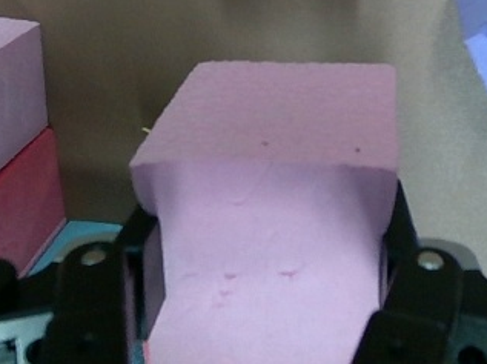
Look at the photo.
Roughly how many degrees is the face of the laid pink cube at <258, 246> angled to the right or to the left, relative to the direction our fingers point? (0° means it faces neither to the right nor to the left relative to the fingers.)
To the left by 4 deg.
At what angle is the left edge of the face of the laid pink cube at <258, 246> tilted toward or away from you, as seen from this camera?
Away from me by 10 deg.
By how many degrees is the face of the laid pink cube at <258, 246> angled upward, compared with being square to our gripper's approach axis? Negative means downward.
-9
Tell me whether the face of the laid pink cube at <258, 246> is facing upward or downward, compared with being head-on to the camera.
Downward.
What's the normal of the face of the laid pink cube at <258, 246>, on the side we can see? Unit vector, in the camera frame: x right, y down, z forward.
x=-0.17, y=0.50, z=-0.85
